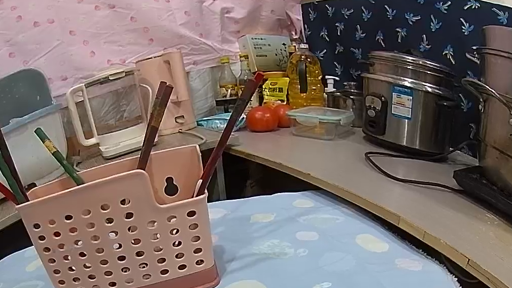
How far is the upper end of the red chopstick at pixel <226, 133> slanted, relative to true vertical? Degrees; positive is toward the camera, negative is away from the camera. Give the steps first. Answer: Ends: upper <258, 71>; lower <196, 197>
Axis, lower to upper (right, down, forward): [0.45, -0.89, -0.12]
Up: [-0.06, -0.97, -0.22]
Result: -2
